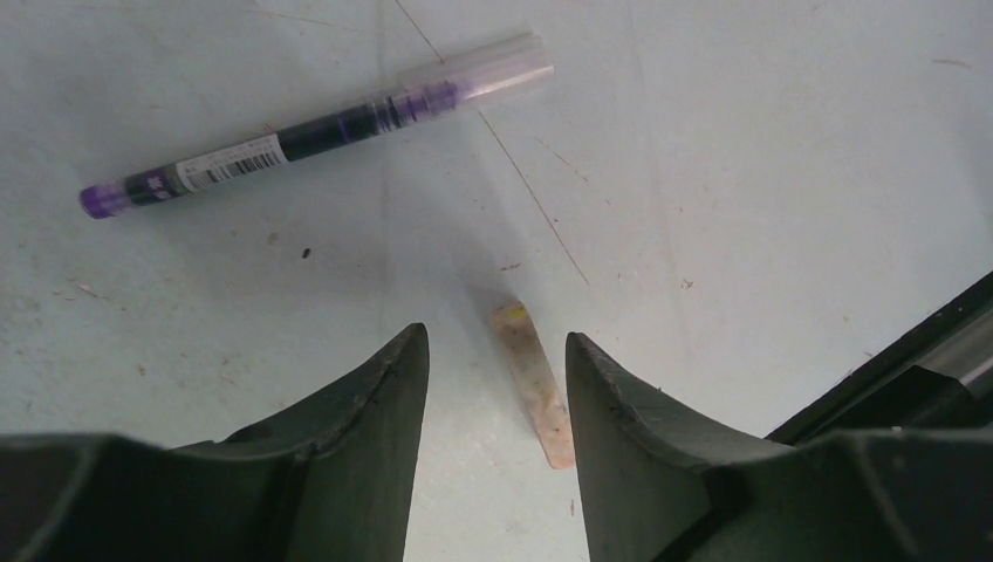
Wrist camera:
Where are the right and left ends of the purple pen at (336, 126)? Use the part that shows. (549, 49) and (89, 217)
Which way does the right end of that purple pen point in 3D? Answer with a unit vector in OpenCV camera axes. [0.92, -0.38, 0.09]
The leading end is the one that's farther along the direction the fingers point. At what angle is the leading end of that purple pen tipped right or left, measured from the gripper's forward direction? 69° right
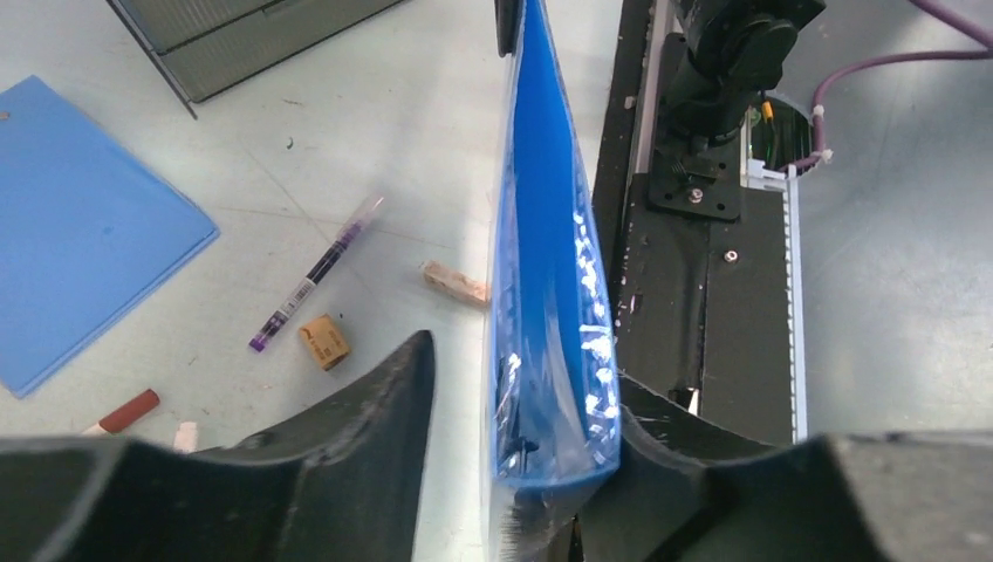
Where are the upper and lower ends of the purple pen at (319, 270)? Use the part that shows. (379, 196) and (255, 350)
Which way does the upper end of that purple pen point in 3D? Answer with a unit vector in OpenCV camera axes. [0.48, -0.77, 0.42]
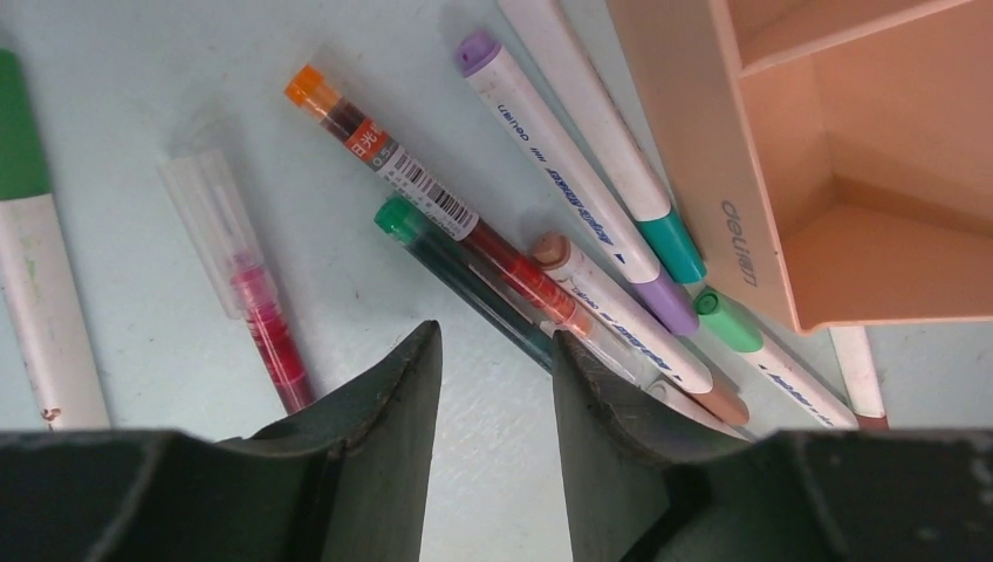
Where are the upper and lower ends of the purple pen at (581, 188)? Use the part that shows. (464, 39) and (693, 333)
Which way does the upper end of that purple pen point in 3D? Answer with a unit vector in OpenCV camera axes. [-0.63, -0.64, -0.44]
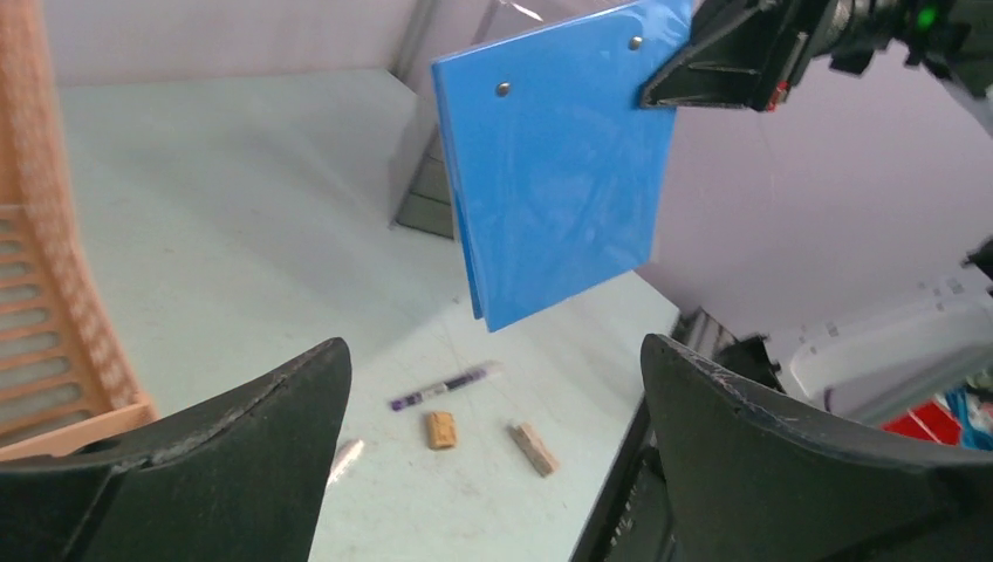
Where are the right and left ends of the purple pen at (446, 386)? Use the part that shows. (499, 364) and (391, 408)
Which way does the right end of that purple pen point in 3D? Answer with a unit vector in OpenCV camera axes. [0.65, -0.14, 0.74]
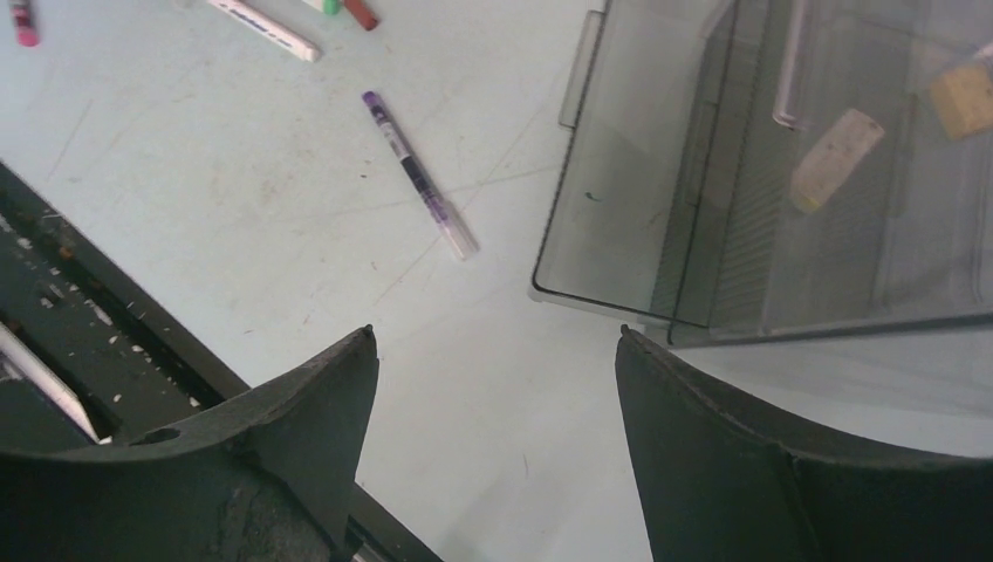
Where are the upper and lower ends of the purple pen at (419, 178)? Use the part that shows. (365, 93) and (470, 255)
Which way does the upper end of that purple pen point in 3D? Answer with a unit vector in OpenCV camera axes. [-0.54, -0.84, 0.06]
